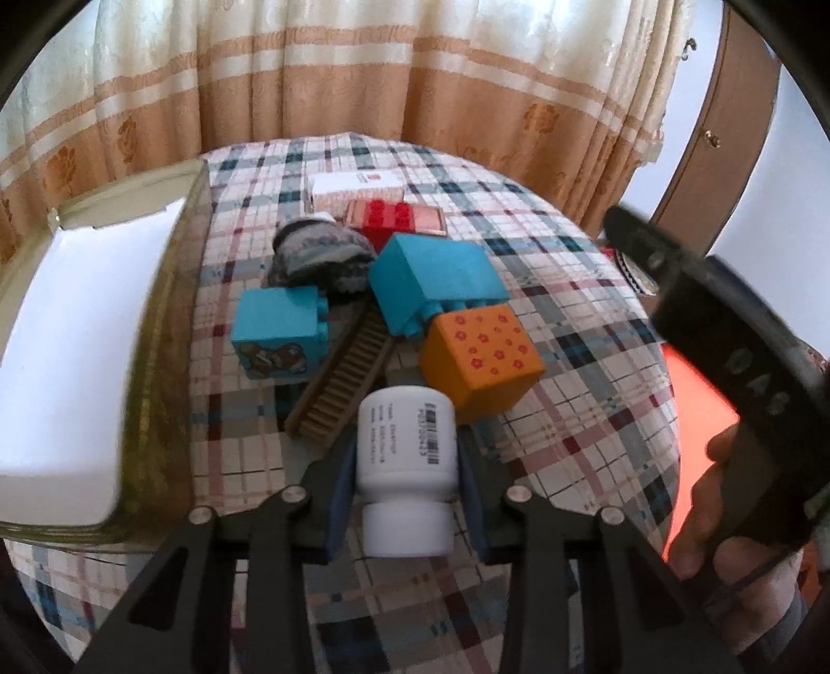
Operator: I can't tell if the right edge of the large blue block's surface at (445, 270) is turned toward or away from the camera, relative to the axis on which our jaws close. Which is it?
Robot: Away from the camera.
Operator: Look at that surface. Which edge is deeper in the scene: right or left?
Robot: The right edge.
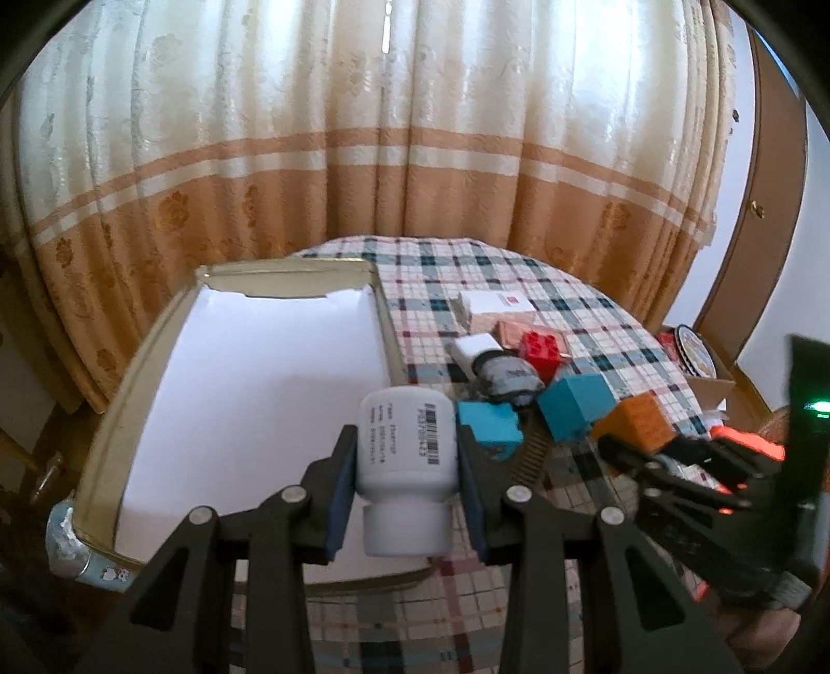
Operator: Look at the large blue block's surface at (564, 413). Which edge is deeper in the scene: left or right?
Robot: The left edge.
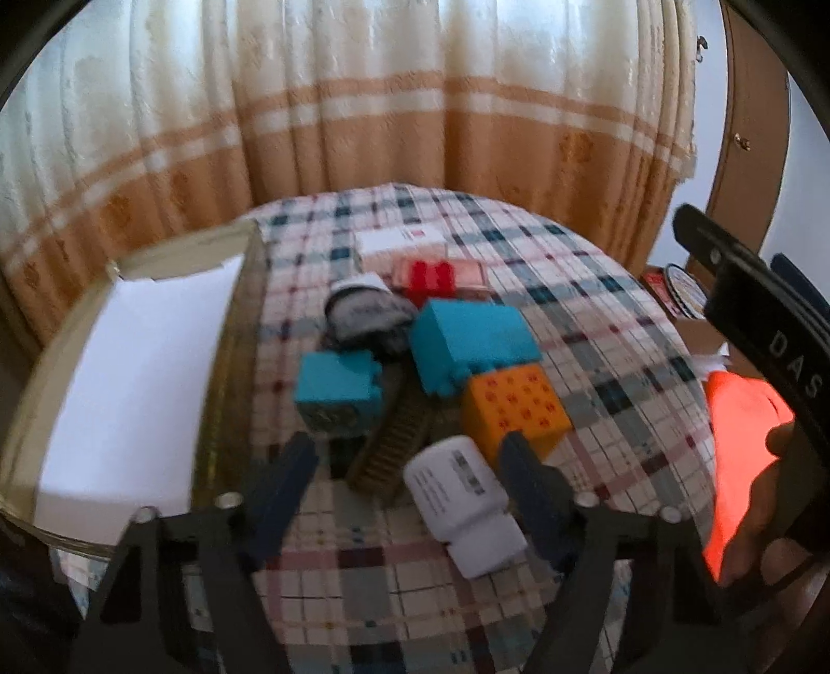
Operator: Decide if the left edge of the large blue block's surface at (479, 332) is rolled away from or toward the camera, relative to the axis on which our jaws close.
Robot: Toward the camera.
